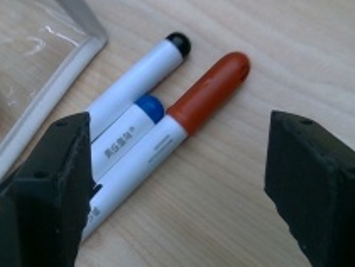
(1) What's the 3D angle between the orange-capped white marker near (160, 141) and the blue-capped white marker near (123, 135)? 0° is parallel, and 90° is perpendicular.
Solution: 1 degree
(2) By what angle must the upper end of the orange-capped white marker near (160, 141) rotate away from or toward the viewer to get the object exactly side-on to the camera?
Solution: Turn it 5 degrees toward the viewer
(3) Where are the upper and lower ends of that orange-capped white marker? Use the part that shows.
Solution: (244, 55) and (75, 228)
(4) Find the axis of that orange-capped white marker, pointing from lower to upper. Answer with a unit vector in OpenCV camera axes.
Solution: (0.69, -0.71, 0.13)
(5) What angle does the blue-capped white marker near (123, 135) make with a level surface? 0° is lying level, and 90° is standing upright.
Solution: 1 degree
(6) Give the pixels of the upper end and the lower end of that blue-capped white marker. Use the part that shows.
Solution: (157, 100) and (87, 171)
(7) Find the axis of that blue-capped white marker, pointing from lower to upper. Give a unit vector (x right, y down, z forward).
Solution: (0.68, -0.71, 0.15)
